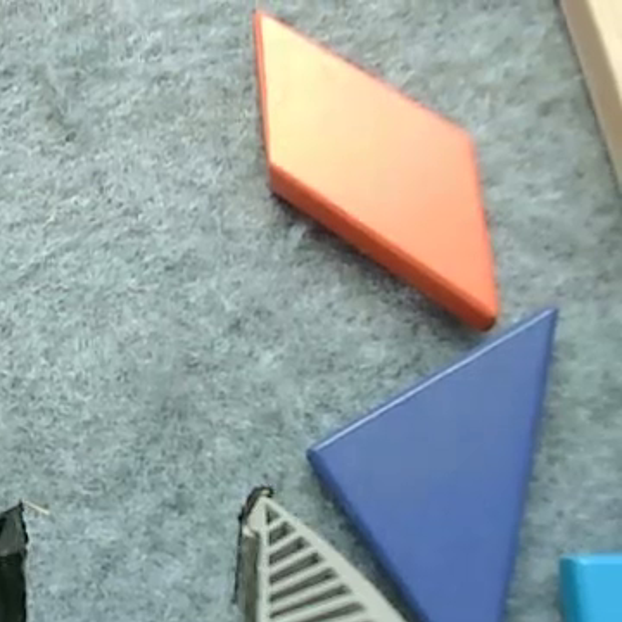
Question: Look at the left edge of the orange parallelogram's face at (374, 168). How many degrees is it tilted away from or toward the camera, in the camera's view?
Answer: Toward by 7 deg.

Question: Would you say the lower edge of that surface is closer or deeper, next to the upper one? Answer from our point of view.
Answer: Closer.

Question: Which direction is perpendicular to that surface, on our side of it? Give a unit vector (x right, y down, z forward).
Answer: (0.06, -0.32, -0.94)

